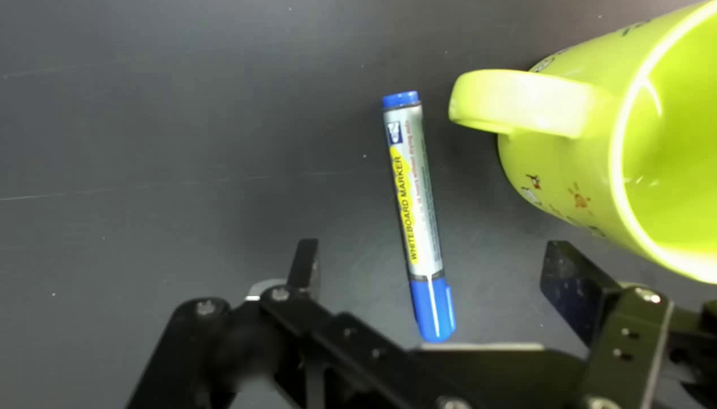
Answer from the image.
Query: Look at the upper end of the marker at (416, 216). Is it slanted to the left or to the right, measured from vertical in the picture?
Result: Left
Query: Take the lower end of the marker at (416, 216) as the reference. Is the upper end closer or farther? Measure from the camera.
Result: Closer
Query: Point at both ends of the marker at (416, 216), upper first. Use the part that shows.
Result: (396, 93) and (436, 342)
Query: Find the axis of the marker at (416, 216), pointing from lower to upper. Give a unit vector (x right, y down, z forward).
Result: (-0.18, -0.95, -0.24)
